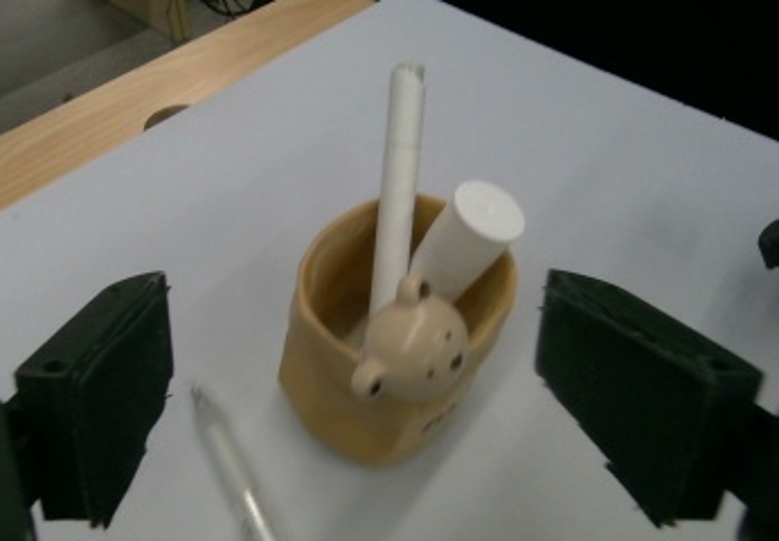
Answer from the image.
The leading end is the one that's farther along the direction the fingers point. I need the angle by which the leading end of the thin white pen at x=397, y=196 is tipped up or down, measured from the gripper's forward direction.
up by 73°
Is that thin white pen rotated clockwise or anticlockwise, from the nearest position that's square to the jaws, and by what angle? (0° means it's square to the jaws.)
clockwise by 7°
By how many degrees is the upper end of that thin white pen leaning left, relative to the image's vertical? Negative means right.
-7
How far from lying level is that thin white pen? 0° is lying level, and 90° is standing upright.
36°
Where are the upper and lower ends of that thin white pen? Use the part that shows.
x=413, y=64 and x=382, y=318
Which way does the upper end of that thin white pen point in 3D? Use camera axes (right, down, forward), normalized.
[0.12, -0.99, 0.01]
